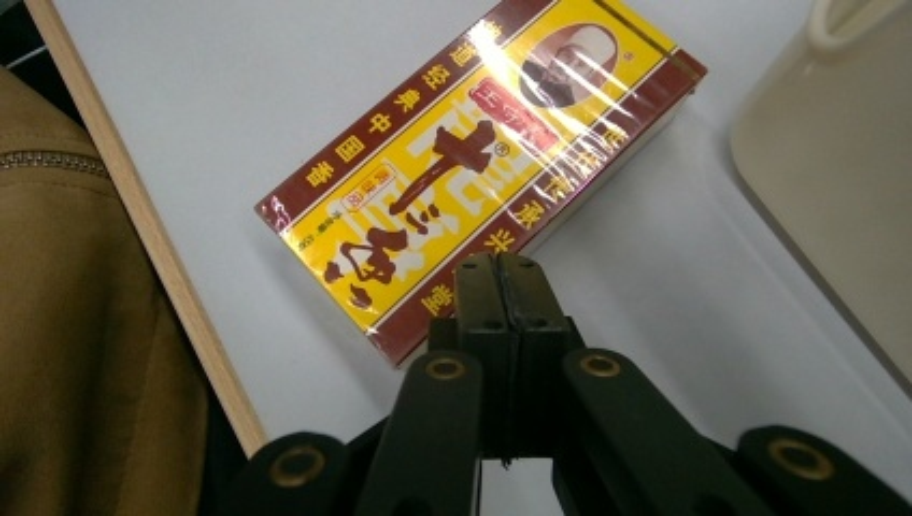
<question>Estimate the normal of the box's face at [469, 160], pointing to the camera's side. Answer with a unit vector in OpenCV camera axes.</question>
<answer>(-0.02, -0.24, -0.97)</answer>
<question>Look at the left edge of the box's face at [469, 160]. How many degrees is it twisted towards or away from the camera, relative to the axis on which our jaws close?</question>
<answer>2° away from the camera</answer>
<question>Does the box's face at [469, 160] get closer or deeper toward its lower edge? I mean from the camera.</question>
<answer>Closer</answer>
